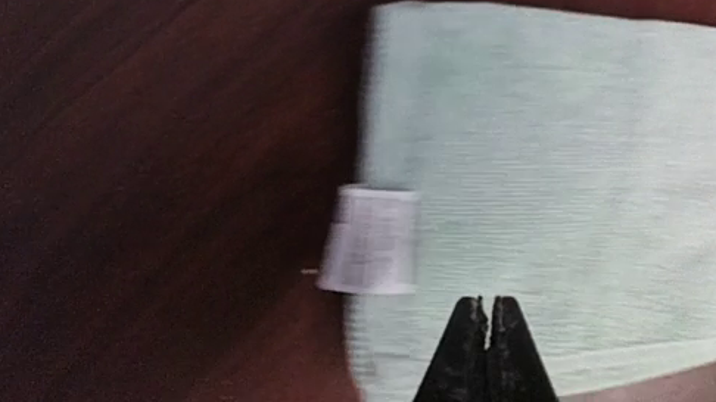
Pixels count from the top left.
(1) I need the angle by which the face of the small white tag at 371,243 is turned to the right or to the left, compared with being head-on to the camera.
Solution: left by 3°
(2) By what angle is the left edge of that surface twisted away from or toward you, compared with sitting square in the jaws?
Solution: toward by 10°
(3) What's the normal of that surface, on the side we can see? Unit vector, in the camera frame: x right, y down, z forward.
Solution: x=-0.07, y=0.02, z=-1.00
